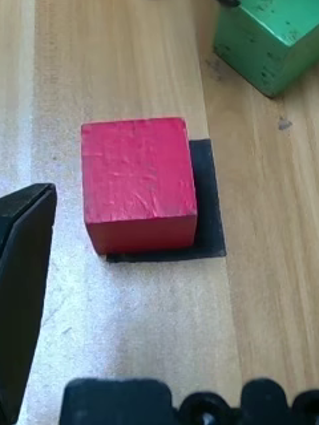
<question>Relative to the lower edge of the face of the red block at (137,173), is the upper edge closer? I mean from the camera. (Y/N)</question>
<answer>N</answer>
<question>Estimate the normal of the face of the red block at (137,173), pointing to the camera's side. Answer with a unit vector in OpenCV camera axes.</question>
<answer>[0.03, -0.34, -0.94]</answer>
